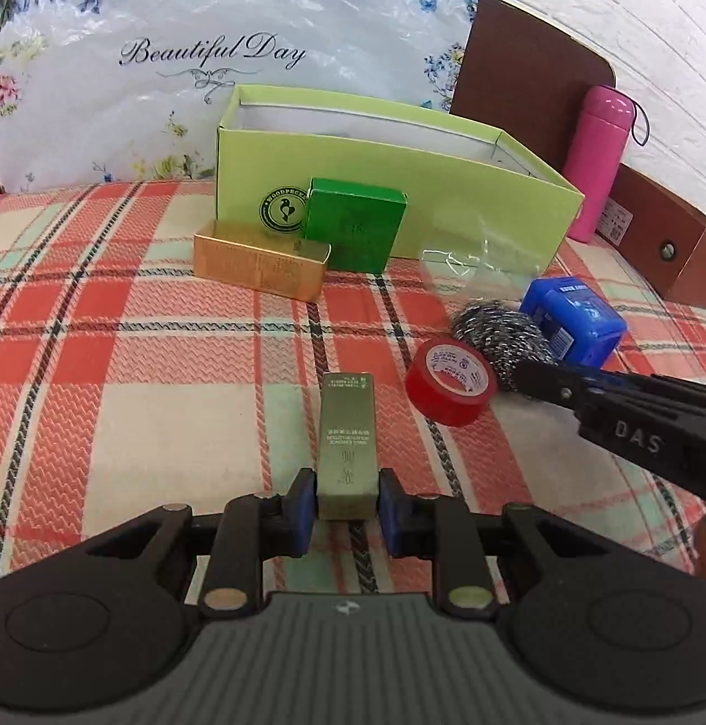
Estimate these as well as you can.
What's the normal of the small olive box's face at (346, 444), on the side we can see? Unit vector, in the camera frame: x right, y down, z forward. x=-0.01, y=-0.73, z=-0.69
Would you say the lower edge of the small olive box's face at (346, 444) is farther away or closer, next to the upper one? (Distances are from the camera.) Closer
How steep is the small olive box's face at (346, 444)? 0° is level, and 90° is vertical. 13 degrees
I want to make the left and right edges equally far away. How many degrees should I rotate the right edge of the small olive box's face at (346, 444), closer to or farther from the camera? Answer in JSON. {"turn": "farther", "degrees": 1}
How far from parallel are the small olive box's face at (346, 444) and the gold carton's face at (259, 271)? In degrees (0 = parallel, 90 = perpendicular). 88 degrees
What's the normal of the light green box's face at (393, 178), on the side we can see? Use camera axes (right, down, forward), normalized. x=0.16, y=0.74, z=-0.65
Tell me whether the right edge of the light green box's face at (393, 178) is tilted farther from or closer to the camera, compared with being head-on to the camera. Farther
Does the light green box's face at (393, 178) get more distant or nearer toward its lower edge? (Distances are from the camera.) More distant
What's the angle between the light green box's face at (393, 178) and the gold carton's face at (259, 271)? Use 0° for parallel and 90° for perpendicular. 17 degrees
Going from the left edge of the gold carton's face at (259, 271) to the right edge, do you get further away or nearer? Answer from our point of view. Nearer
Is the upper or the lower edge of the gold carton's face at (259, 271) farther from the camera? Lower
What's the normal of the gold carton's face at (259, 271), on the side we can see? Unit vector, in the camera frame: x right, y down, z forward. x=-0.12, y=0.66, z=-0.75
